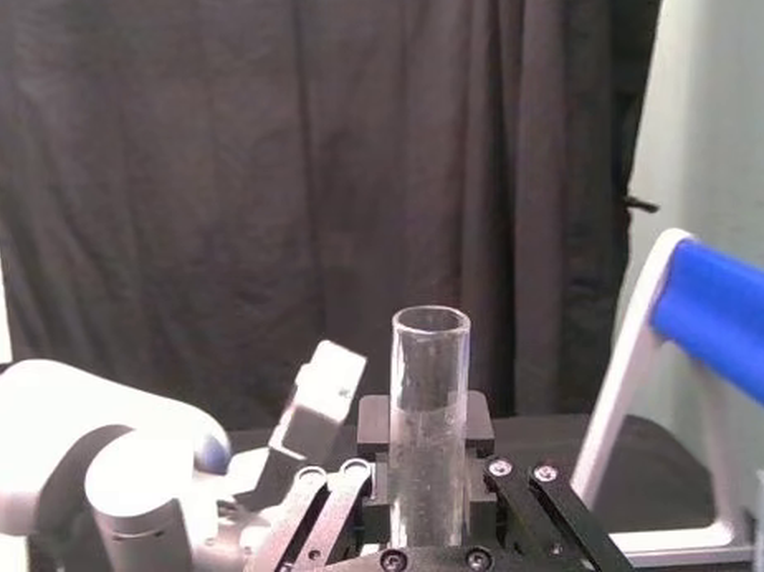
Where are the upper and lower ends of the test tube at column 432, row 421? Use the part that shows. column 437, row 307 and column 426, row 549
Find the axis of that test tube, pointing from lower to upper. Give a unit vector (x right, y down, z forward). [0.04, -0.98, -0.19]
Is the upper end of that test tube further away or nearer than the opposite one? nearer
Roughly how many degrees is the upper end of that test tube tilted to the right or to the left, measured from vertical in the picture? to the right by 3°
